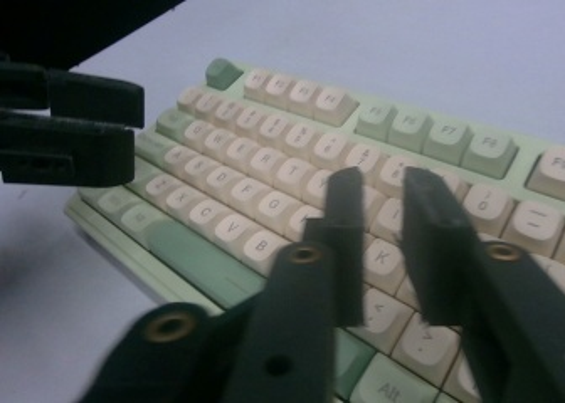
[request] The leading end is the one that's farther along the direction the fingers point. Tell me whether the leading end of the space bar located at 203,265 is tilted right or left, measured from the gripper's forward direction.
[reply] Left.
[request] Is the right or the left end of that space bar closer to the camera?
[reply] The right end.
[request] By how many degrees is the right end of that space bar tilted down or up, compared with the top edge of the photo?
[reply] Down by 36 deg.
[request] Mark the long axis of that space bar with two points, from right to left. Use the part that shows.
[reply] 252,300 and 150,227
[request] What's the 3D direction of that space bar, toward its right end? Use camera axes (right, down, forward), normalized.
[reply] [0.69, 0.34, -0.64]
